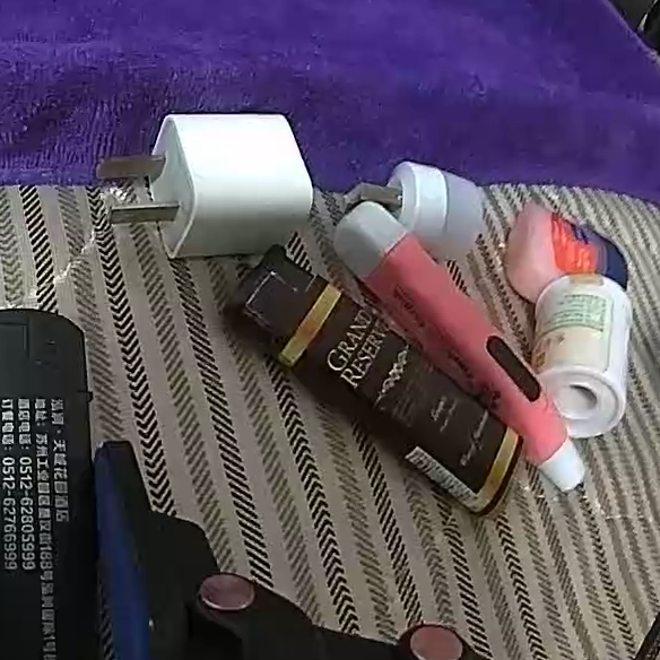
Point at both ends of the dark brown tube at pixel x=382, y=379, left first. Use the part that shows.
x=247, y=274 and x=510, y=488
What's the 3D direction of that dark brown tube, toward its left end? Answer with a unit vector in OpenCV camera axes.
x=-0.79, y=-0.60, z=-0.07
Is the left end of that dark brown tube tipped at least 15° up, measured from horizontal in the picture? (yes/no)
Yes
